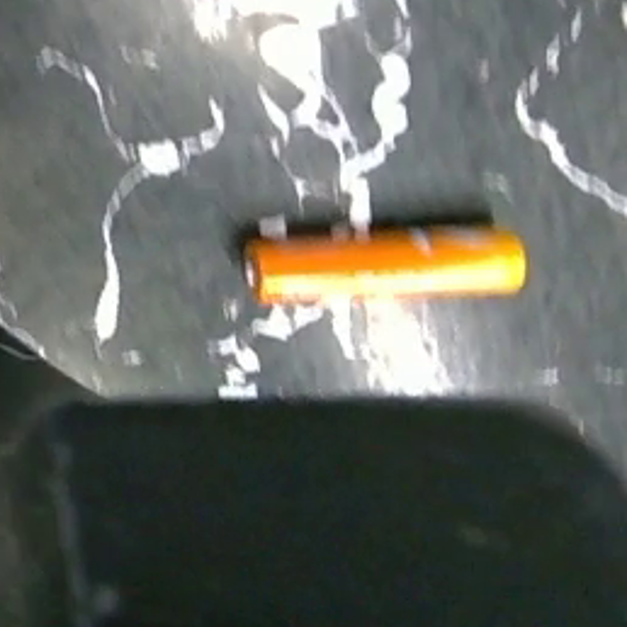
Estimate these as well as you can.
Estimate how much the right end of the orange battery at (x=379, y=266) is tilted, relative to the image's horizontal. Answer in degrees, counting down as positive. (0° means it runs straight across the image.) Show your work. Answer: Ends: right (x=526, y=261); left (x=248, y=271)
Result: -2
